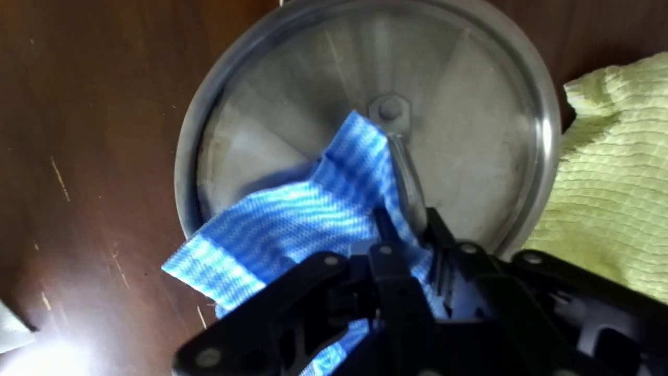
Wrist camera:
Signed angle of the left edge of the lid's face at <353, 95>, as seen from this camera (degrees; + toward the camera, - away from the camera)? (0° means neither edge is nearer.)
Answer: 7
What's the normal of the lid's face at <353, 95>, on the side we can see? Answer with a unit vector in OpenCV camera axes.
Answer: (0.08, 0.34, -0.94)
